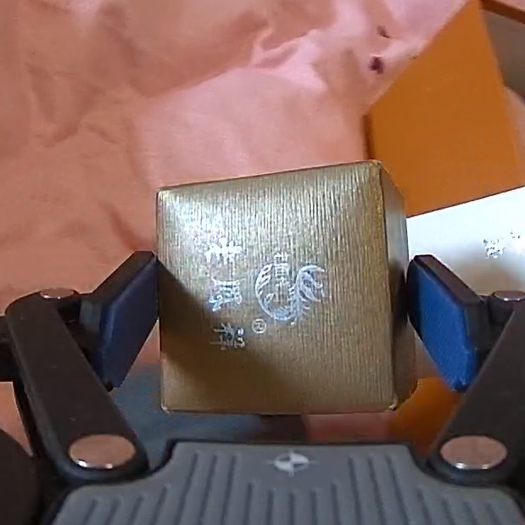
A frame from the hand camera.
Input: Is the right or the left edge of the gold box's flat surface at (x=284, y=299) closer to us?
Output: the right edge
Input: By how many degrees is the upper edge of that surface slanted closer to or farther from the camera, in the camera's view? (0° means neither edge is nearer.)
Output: farther from the camera by 3°
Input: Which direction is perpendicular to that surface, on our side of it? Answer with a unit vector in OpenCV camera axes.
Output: x=-0.32, y=-0.11, z=-0.94
